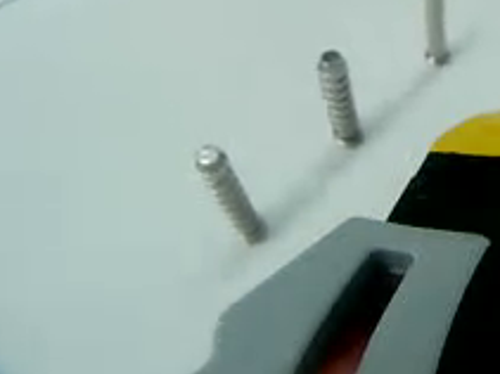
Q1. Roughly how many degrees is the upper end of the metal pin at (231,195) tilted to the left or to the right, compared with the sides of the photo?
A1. 31 degrees left.

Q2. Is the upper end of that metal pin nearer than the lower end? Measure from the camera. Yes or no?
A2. Yes.

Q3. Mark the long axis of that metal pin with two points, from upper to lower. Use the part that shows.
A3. (203,147) and (261,241)

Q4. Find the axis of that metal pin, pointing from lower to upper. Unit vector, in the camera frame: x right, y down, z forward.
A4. [-0.29, -0.58, -0.76]

